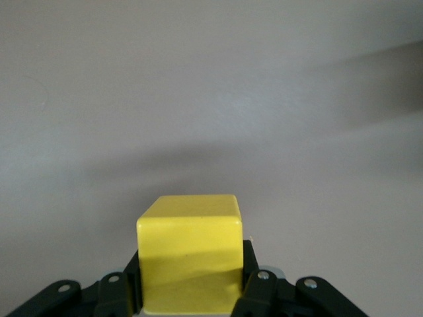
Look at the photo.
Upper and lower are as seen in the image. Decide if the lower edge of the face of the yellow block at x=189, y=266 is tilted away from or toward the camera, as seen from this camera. Away from the camera.
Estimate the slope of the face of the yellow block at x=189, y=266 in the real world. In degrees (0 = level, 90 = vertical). 2 degrees.
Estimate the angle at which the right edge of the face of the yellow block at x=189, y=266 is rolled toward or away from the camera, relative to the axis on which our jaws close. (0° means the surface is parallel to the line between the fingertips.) 2 degrees toward the camera.
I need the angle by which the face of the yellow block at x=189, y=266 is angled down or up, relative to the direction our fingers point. 2 degrees up.
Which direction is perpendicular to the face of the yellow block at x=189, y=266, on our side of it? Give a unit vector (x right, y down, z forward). [-0.03, 0.08, -1.00]
